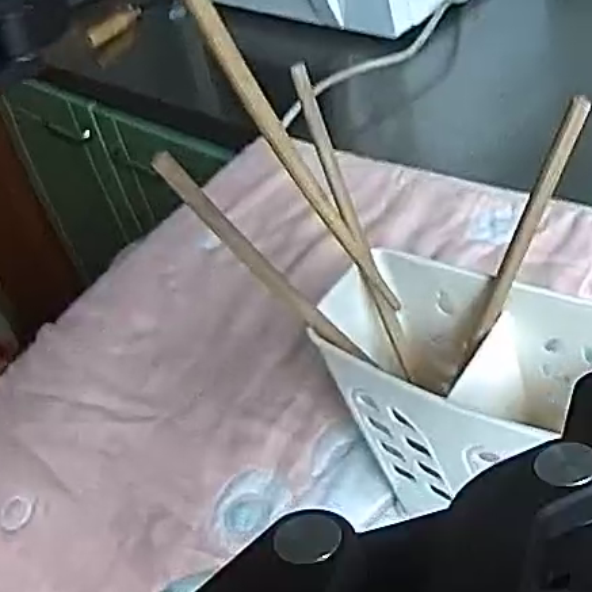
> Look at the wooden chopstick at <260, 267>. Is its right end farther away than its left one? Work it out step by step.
Ends: right <373, 371>; left <155, 156>
Axis, left to right (right, down, forward): [0.60, 0.55, 0.58]
Result: yep
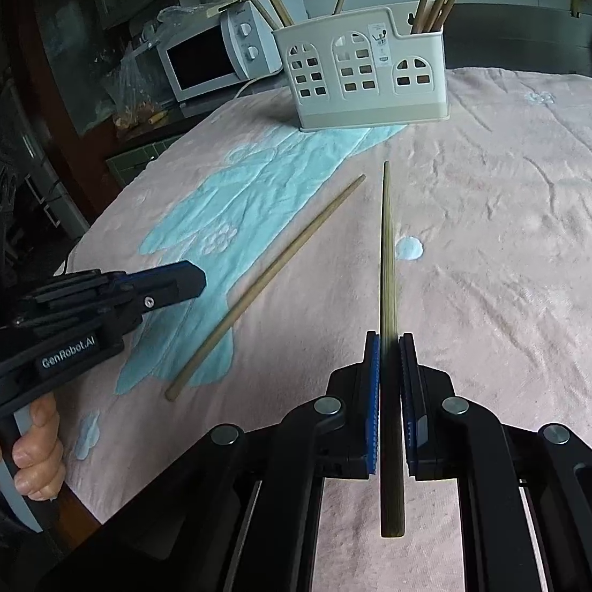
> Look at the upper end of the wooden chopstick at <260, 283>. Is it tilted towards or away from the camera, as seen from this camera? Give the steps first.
Ends: upper <364, 175>; lower <166, 398>
Axis, lower to upper (right, down, forward): [0.62, -0.73, 0.28]
Result: away
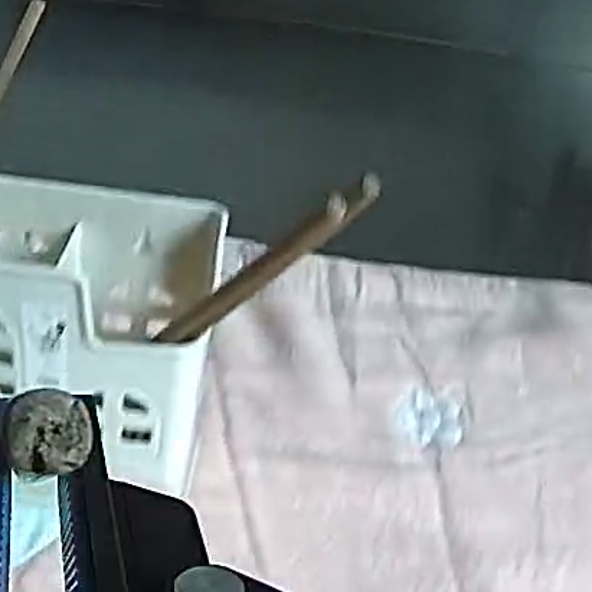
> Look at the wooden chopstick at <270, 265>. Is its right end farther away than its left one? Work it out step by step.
Ends: right <379, 180>; left <159, 347>
Axis, left to right (right, down, forward): [0.55, -0.36, -0.75]
Result: nope
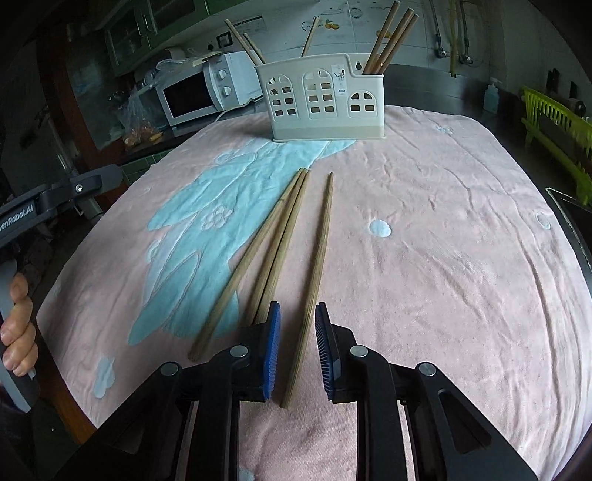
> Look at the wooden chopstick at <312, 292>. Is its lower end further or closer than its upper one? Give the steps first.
Ends: lower <287, 409>; upper <333, 172>
Axis, upper to lower (right, down, forward): [-0.21, 0.74, -0.64]
Result: closer
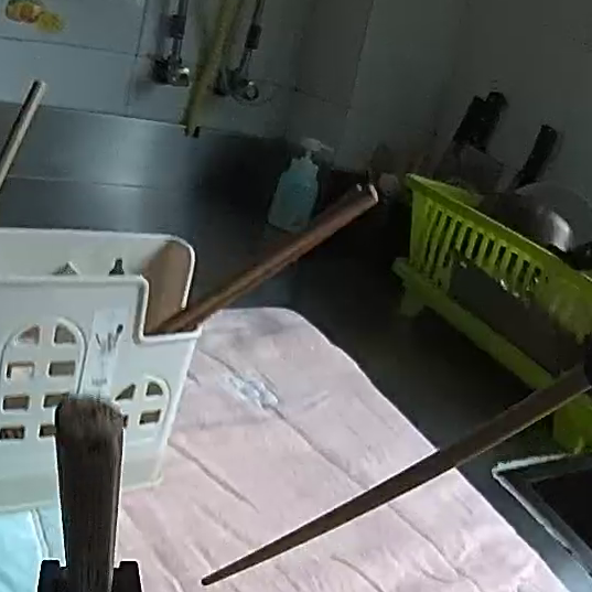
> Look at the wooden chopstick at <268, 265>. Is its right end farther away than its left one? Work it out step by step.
Ends: right <377, 191>; left <159, 341>
Axis, left to right (right, down, forward): [0.80, -0.52, -0.28]
Result: nope
